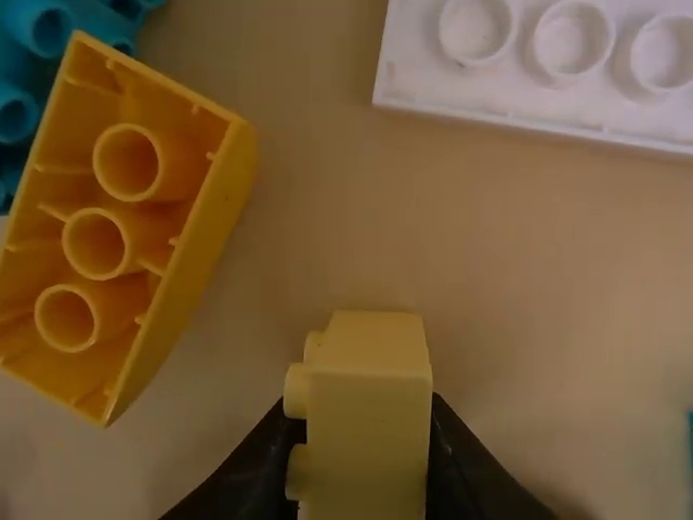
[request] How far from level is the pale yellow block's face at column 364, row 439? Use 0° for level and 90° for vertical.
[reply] 4°
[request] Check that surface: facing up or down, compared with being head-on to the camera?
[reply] down
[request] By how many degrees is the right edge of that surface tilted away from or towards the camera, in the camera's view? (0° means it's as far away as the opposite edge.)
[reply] towards the camera by 3°
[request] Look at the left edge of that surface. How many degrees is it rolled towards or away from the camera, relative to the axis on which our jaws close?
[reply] away from the camera by 3°
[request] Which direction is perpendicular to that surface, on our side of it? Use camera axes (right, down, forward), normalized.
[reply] x=-0.08, y=0.15, z=-0.99
